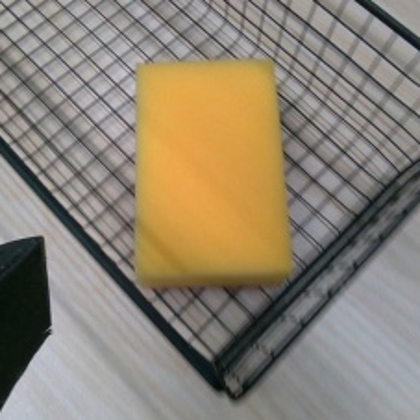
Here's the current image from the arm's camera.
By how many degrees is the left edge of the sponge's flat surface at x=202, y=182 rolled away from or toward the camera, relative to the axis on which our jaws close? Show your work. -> Normal (right, down, forward): x=0.03, y=-0.29, z=-0.96
Line between the fingertips: x=1.00, y=0.01, z=0.04
Result: 1° away from the camera.
